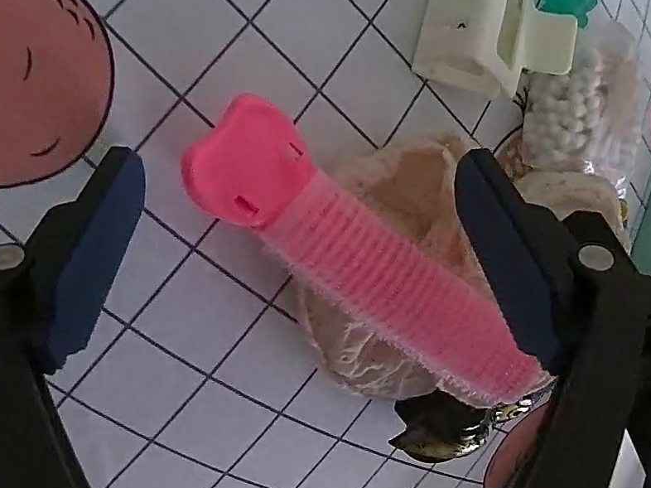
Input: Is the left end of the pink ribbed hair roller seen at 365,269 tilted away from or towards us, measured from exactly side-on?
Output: Towards
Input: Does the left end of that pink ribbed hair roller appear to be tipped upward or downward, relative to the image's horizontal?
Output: Up
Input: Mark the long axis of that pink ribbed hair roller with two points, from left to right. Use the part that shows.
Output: 208,126 and 531,396
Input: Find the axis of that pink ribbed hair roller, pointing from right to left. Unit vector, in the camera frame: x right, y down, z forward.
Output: x=-0.71, y=-0.64, z=-0.28
